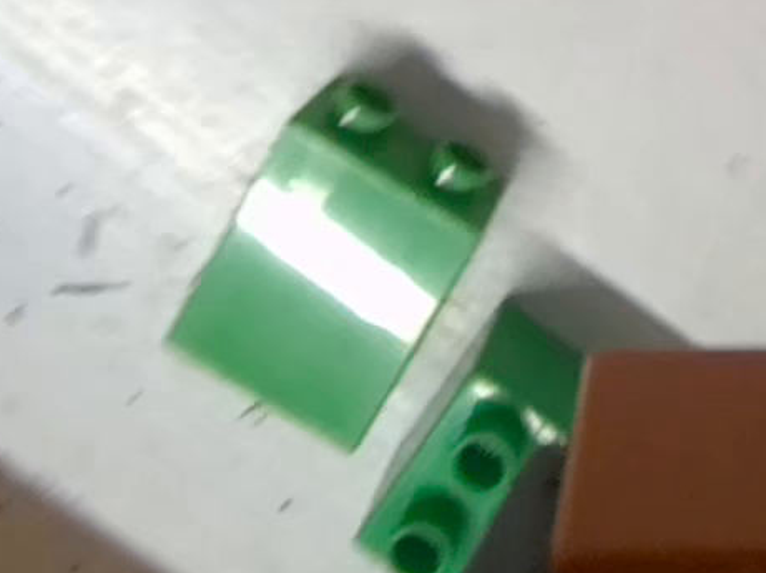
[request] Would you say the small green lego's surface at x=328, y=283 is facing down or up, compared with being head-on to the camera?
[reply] Down
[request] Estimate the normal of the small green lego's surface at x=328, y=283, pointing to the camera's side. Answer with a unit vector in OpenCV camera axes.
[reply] [-0.28, 0.46, -0.84]
